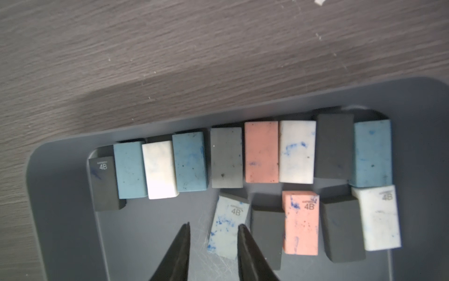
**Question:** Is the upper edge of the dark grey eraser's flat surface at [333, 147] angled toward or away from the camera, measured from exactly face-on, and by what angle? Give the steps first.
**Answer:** Normal (right, down, forward): x=-0.05, y=0.06, z=-1.00
Result: 6 degrees toward the camera

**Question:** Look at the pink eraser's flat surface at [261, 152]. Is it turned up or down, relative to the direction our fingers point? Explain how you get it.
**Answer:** Normal (right, down, forward): x=-0.04, y=0.06, z=-1.00
Fingers: x=-0.03, y=-0.44, z=0.90
Result: up

